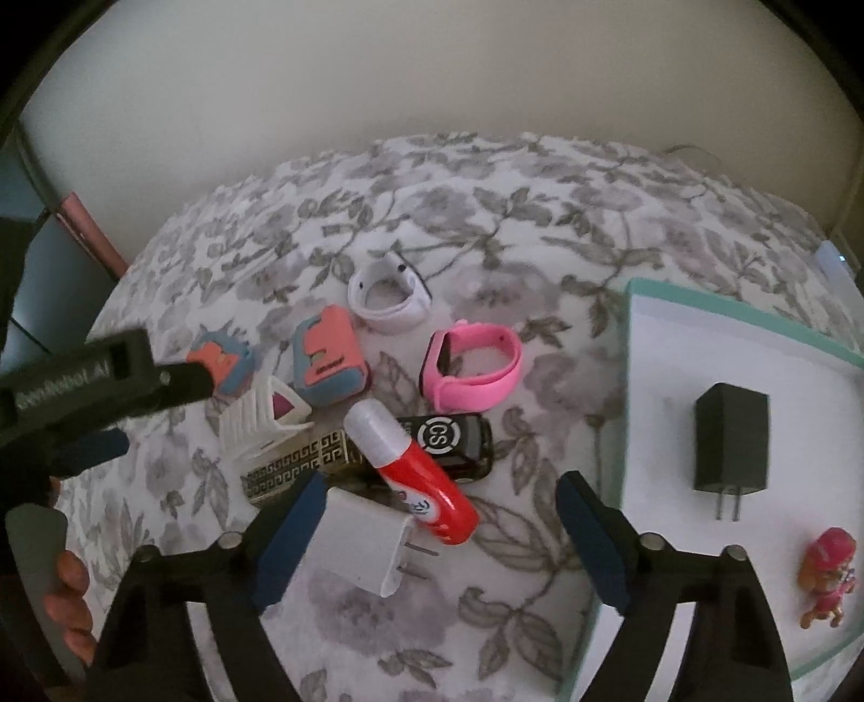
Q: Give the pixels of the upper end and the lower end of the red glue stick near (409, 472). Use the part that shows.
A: (354, 403) and (467, 538)
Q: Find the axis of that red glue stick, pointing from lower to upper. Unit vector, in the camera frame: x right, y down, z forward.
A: (-0.59, -0.81, -0.06)
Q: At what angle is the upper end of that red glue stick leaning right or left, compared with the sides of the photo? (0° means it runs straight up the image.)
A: 40 deg left
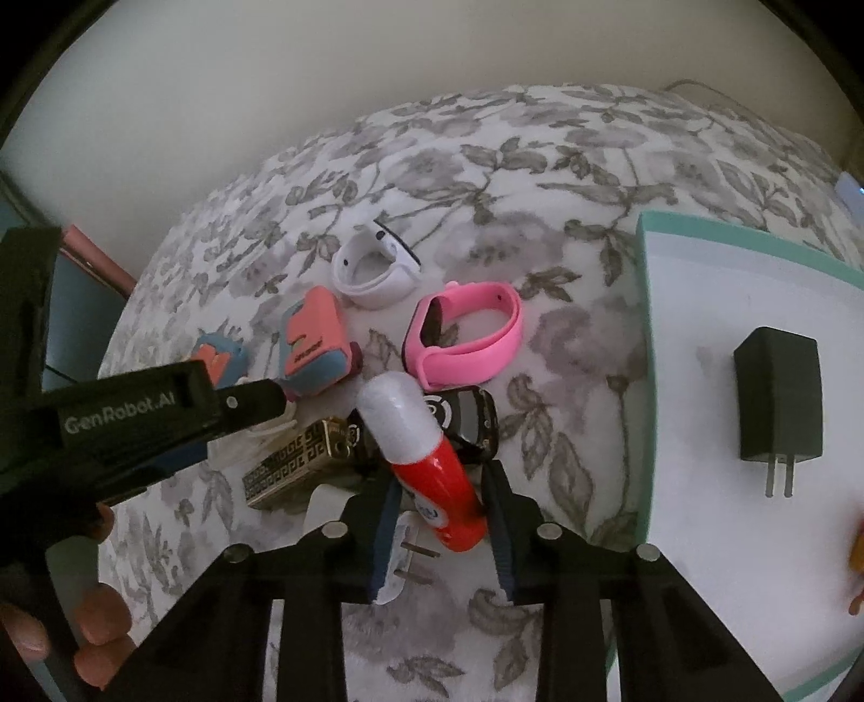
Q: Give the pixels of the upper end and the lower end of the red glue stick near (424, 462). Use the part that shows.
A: (375, 377) and (476, 545)
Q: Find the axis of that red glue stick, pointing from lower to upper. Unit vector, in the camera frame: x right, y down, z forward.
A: (-0.42, -0.87, -0.27)
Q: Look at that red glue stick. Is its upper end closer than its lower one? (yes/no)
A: yes
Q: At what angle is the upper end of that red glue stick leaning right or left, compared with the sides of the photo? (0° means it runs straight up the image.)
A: 31 deg left
